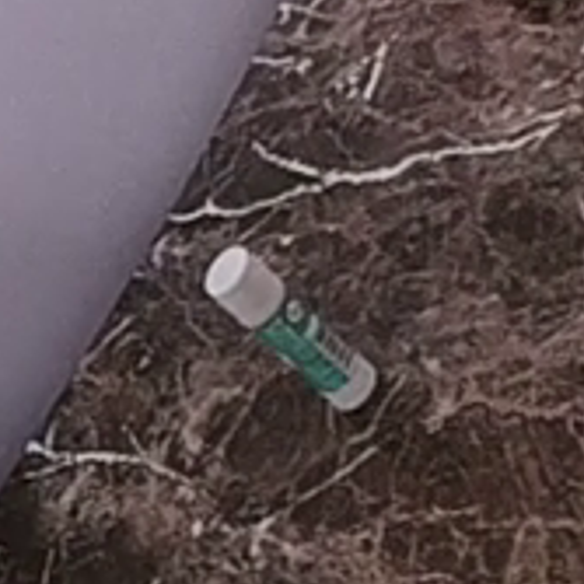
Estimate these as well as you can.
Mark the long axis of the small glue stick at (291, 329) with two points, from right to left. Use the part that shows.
(364, 400) and (217, 259)

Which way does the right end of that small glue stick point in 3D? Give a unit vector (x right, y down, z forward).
(0.61, 0.56, 0.56)

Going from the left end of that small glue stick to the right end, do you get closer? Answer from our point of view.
no

